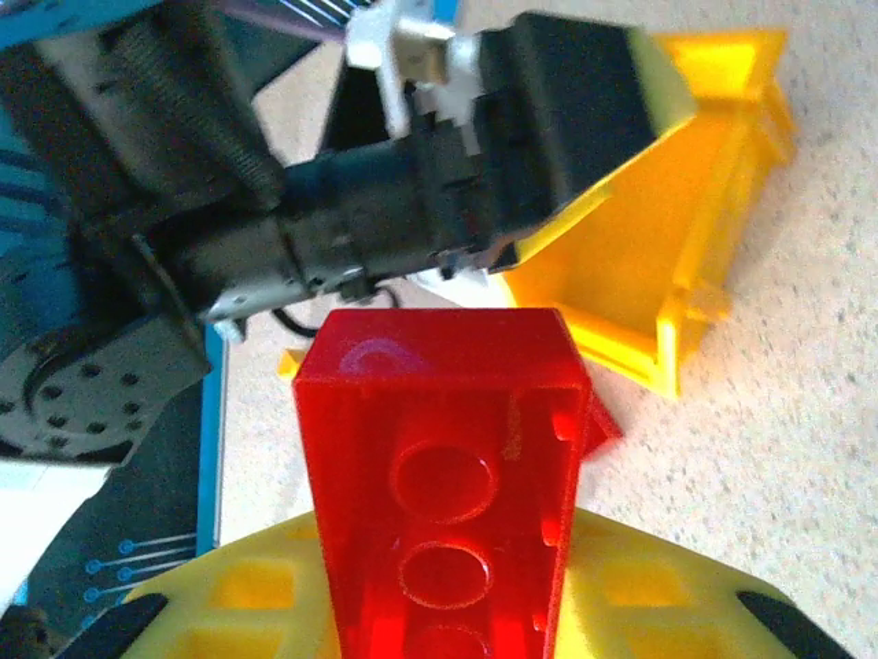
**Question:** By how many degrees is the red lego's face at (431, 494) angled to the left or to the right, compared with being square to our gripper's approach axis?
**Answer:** left by 1 deg

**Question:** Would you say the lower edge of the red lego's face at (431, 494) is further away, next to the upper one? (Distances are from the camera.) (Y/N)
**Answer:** Y

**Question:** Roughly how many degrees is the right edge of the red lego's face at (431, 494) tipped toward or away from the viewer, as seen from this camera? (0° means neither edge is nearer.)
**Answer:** toward by 3 deg

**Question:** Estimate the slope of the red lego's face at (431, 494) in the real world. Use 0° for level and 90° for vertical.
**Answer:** 49 deg

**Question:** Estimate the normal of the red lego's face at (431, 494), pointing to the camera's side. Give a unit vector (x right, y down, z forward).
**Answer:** (-0.03, 0.35, -0.93)

